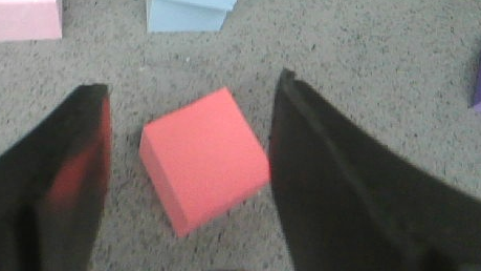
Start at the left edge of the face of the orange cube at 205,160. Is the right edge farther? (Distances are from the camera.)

Yes.

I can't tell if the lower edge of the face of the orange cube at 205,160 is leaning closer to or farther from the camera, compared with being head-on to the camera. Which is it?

Closer to the camera.

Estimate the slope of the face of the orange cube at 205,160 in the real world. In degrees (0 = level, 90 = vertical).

1°.

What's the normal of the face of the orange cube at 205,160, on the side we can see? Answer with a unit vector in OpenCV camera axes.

[0.23, -0.28, -0.93]

